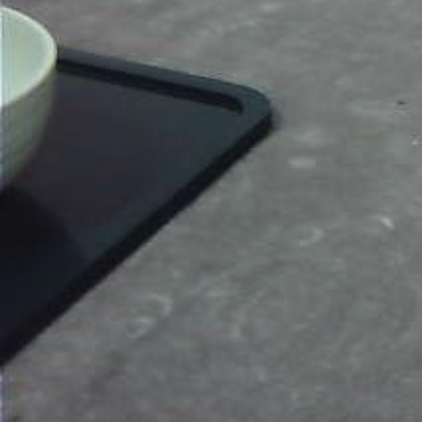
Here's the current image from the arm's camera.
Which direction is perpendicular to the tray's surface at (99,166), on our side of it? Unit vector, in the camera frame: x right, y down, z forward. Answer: [-0.08, -0.83, -0.55]
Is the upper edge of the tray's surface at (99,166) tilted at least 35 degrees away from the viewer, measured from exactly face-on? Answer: Yes
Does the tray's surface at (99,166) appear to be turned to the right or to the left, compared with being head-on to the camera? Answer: To the left
